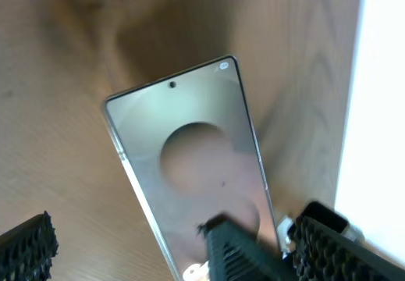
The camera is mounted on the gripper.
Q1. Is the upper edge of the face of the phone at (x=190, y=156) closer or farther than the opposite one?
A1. closer

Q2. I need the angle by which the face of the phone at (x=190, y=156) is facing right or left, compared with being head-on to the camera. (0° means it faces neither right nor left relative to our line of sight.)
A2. right by 19 deg

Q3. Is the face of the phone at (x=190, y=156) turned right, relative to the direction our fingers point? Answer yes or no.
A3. yes

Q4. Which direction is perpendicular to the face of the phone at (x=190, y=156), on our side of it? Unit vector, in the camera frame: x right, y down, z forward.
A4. (0.34, 0.28, -0.90)

